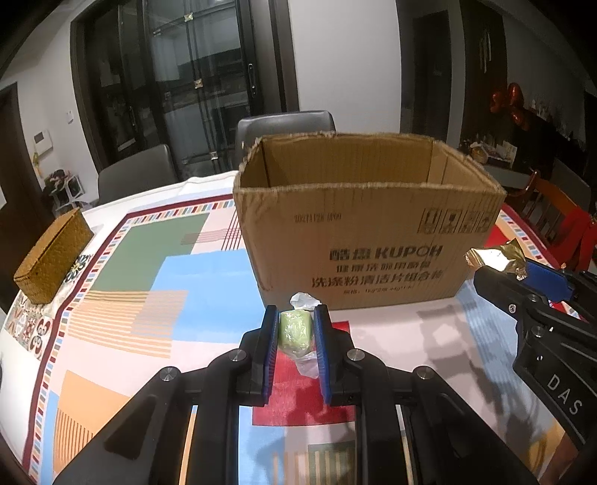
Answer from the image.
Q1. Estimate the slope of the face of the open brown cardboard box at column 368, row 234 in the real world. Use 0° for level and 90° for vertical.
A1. 88 deg

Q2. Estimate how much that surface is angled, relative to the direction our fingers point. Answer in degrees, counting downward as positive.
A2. 29

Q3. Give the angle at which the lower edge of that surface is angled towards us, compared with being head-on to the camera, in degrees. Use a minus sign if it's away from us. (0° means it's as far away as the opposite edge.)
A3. -41

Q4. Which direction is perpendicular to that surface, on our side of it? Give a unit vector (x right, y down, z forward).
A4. (-0.02, 0.66, -0.75)

